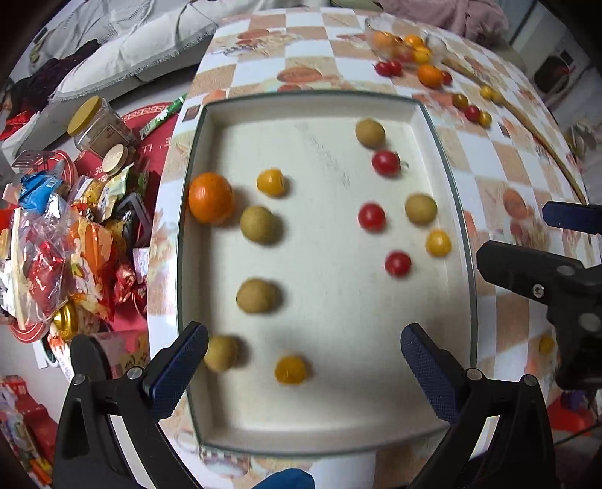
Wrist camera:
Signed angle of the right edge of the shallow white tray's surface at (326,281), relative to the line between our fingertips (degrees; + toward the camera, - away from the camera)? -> 1
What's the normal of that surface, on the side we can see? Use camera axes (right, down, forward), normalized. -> [-0.02, -0.23, -0.97]
